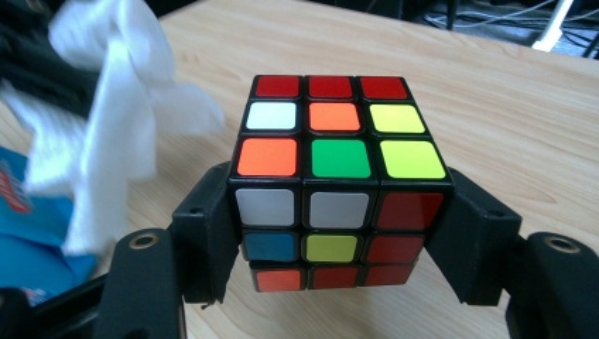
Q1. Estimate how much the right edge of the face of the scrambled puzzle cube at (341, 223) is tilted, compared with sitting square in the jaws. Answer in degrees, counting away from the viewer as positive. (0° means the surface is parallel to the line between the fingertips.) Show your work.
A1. Normal (right, down, forward): (0.01, 0.62, -0.79)
Line between the fingertips: (1.00, 0.01, 0.01)
Result: 0

